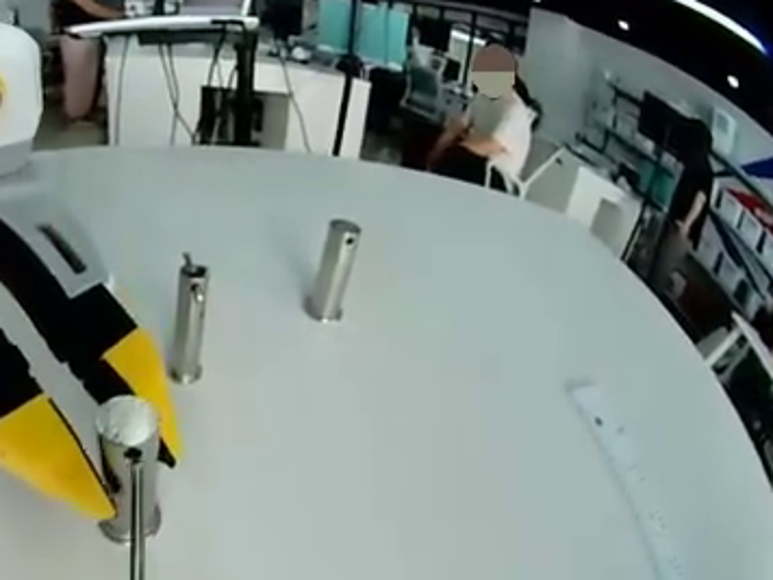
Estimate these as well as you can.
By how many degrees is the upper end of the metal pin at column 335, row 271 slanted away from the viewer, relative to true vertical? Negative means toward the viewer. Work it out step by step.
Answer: Ends: upper column 348, row 221; lower column 319, row 321
Axis, lower to upper (right, down, forward): (0.34, -0.82, -0.46)
Up: (0.34, -0.82, -0.47)
Result: 1
